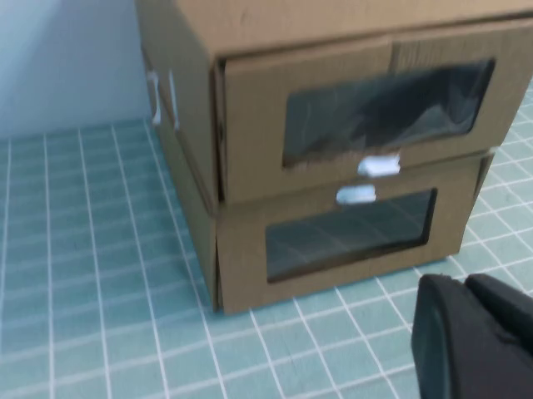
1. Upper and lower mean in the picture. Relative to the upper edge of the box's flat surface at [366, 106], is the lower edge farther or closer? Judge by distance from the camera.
Farther.
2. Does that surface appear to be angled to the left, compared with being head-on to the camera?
Nope.
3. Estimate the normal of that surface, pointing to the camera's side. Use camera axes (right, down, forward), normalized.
x=0.34, y=0.65, z=-0.68
